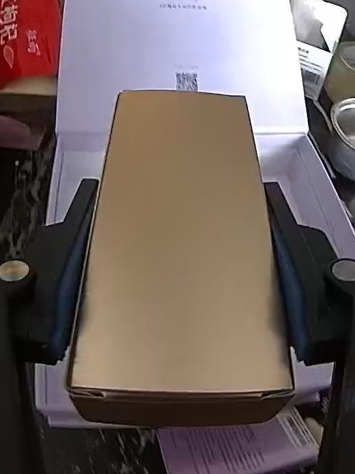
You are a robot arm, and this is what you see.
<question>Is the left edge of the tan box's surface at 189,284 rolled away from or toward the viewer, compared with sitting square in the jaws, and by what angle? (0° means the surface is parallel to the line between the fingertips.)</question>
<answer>0 degrees</answer>
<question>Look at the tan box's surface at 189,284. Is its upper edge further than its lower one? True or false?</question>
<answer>true</answer>
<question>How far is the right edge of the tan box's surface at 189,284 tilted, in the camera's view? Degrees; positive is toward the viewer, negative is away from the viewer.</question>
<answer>-3</answer>
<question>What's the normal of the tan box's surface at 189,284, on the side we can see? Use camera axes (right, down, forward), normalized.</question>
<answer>x=0.02, y=-0.58, z=-0.82</answer>
